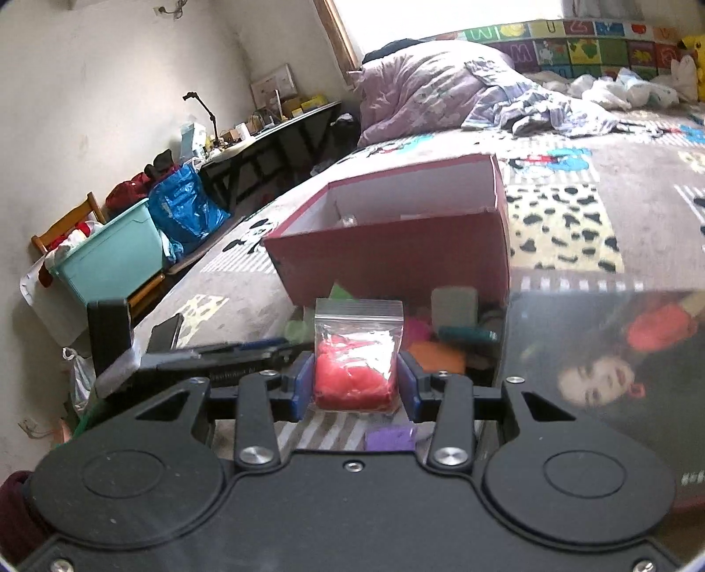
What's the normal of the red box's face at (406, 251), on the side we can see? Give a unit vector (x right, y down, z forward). (-0.38, 0.57, -0.73)
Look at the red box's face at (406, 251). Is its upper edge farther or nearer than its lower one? Nearer
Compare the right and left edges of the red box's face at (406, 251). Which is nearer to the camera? Right
